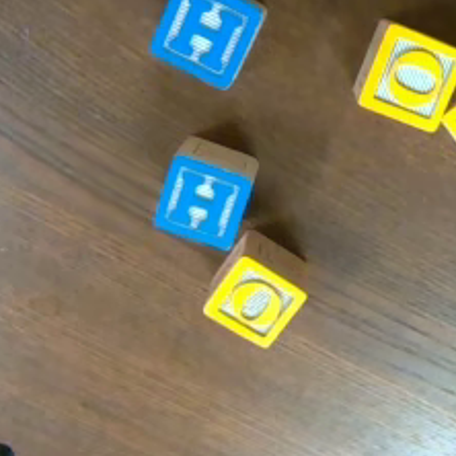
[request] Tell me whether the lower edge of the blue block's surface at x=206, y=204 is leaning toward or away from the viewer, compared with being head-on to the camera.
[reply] Away.
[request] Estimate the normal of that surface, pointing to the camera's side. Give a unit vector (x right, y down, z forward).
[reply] [-0.13, 0.34, -0.93]
